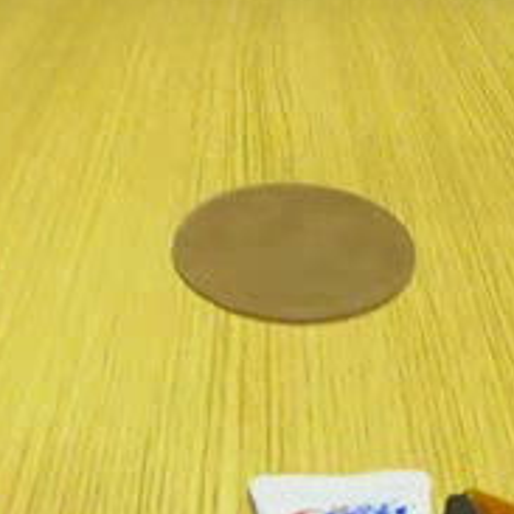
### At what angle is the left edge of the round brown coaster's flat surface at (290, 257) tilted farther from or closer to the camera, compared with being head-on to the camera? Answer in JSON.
{"direction": "closer", "degrees": 4}

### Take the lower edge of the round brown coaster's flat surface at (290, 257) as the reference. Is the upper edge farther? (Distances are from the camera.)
yep

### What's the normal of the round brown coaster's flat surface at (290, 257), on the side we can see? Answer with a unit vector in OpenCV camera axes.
x=0.02, y=-0.80, z=-0.60

